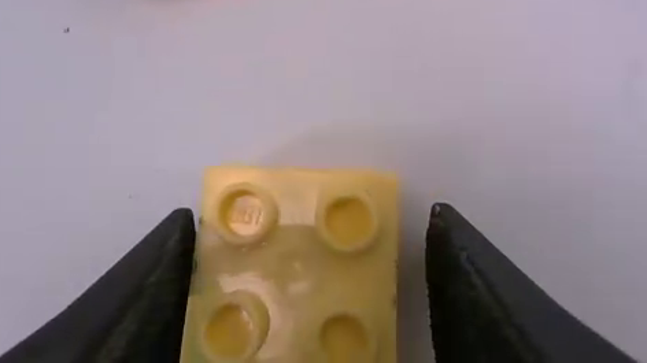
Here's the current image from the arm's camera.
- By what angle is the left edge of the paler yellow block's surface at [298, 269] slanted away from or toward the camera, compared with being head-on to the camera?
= Away by 3°.
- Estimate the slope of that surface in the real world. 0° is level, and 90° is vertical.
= 5°.
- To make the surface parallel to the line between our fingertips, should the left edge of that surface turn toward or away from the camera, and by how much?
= Turn it toward the camera by 1°.
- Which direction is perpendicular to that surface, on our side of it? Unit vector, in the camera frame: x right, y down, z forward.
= [-0.01, -0.03, -1.00]
